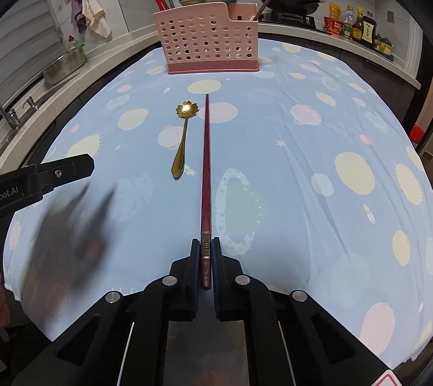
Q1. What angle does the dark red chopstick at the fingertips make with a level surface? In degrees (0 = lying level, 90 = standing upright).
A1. 2°

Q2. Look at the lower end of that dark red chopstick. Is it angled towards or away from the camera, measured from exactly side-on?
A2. towards the camera

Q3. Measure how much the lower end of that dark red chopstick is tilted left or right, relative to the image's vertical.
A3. left by 1°

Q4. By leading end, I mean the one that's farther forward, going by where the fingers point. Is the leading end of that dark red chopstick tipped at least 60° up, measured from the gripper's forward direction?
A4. no

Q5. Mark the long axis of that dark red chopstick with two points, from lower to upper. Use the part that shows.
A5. (205, 289) and (207, 94)

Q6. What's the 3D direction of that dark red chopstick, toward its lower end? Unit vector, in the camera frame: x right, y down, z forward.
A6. (0.02, 0.83, -0.55)

